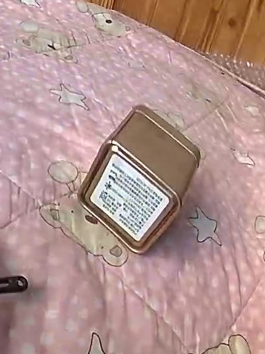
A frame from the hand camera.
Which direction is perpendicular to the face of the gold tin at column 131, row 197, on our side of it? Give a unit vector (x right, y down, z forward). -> (-0.35, 0.45, -0.82)
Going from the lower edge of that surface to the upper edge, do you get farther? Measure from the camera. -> no
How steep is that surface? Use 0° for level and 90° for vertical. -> 89 degrees
